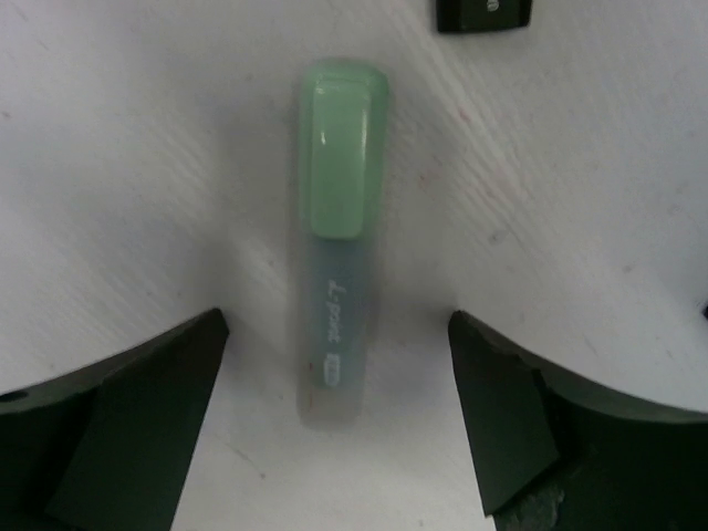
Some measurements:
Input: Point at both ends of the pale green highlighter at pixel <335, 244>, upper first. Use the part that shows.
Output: <346, 60> and <325, 421>
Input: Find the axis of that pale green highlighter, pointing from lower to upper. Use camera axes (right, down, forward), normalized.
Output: x=0.07, y=-0.91, z=-0.42
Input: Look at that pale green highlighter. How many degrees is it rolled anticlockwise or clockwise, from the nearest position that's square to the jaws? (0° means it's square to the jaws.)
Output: Clockwise by 4°.
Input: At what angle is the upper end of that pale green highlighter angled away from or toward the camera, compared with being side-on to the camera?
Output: Toward by 26°.
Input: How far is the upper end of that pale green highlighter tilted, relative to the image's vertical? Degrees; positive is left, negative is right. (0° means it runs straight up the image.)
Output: -3
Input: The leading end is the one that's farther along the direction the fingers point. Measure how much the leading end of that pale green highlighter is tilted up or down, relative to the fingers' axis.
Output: Up by 65°.
